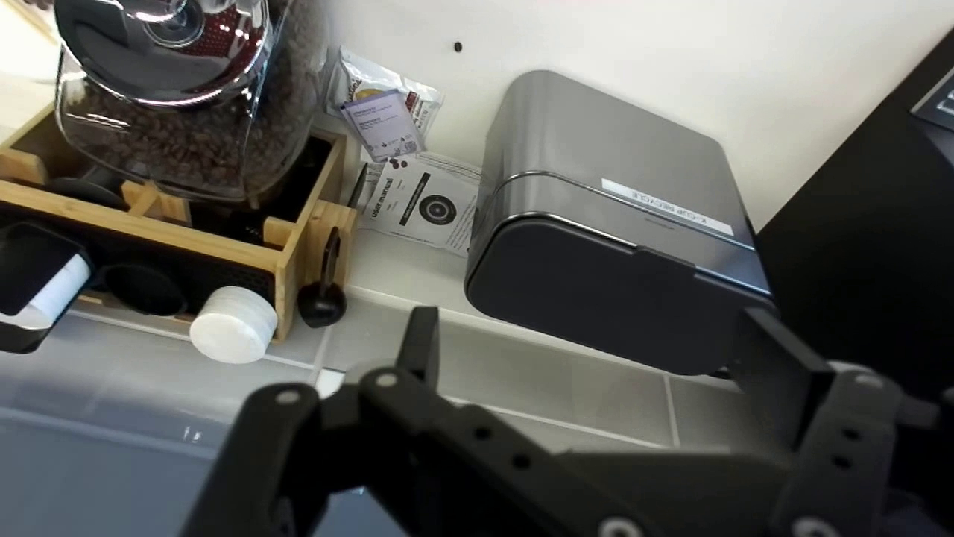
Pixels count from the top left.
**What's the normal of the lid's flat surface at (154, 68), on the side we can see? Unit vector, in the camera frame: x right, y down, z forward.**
x=0.18, y=-0.07, z=-0.98

